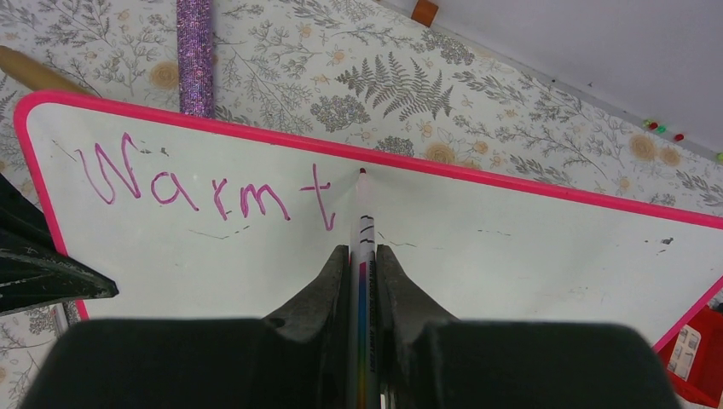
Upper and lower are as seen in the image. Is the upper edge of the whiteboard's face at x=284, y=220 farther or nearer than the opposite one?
Nearer
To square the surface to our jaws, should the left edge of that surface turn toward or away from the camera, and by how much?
Turn it toward the camera by 4 deg
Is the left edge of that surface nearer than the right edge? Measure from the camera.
No
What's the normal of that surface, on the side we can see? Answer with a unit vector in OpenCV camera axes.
x=-0.08, y=0.55, z=-0.83
